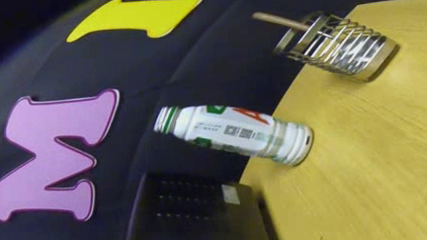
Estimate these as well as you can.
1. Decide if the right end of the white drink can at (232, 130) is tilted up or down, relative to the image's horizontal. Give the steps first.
Ends: right (310, 148); left (155, 120)
Result: Down
